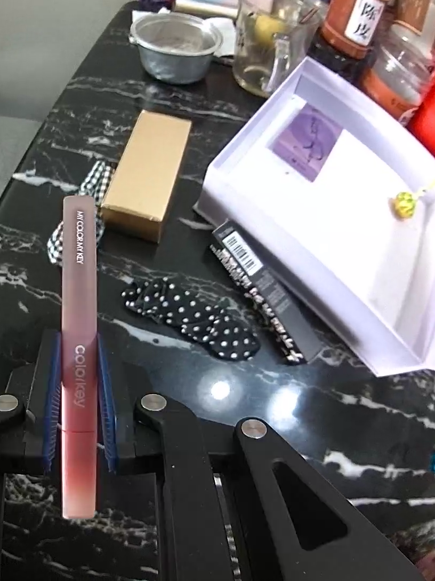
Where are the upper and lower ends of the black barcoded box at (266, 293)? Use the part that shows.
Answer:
(215, 230) and (313, 359)
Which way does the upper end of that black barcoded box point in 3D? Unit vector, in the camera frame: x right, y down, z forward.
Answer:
x=-0.62, y=-0.78, z=0.09
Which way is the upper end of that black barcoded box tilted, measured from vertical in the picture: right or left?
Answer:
left
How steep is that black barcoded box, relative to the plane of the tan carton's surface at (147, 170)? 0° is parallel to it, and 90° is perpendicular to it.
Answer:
0°
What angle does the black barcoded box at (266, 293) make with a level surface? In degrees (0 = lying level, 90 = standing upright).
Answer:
1°
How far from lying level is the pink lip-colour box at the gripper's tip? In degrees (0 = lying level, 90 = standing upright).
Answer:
8°
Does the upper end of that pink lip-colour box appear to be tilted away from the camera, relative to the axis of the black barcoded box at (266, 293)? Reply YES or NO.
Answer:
NO
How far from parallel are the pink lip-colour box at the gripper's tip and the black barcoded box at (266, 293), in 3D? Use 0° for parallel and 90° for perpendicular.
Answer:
34°
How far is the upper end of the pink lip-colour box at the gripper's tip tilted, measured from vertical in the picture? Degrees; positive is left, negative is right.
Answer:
0
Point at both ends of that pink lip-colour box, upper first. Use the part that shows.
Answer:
(80, 195) and (78, 518)
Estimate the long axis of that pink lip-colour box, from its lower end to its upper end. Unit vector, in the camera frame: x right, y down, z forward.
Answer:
x=-0.07, y=-0.99, z=0.12
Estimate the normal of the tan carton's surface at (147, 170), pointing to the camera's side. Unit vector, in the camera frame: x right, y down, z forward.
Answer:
x=0.22, y=-0.28, z=-0.94
